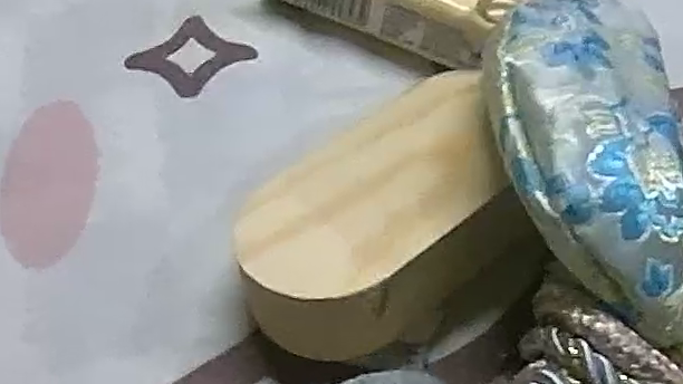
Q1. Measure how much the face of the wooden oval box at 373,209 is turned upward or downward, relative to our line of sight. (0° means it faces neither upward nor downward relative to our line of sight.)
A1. 38 deg upward

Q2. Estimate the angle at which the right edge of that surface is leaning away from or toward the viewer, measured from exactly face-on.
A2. 7 deg toward the viewer

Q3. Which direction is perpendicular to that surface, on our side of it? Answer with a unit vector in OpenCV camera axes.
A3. (-0.13, -0.63, -0.76)

